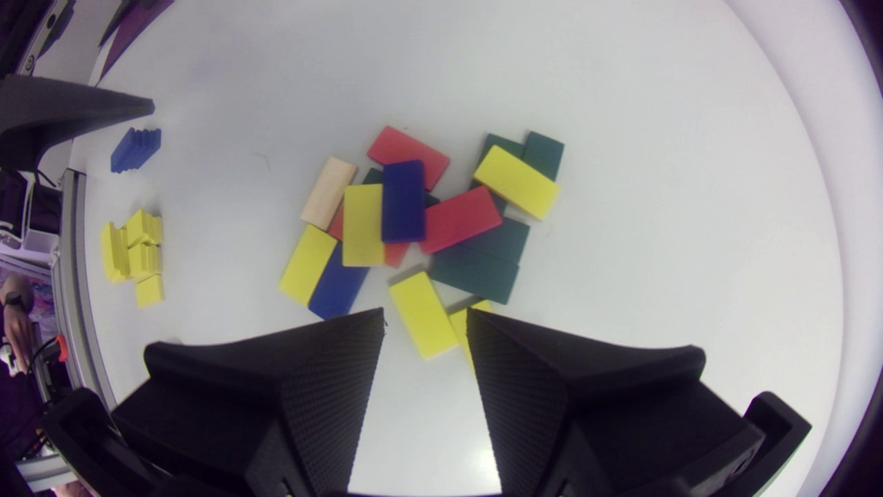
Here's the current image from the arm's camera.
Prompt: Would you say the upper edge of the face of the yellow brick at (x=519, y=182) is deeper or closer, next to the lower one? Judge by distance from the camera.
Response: deeper

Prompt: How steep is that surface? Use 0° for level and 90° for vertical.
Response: 1 degree

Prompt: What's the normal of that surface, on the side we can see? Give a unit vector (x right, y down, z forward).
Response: [-0.07, -0.08, -0.99]

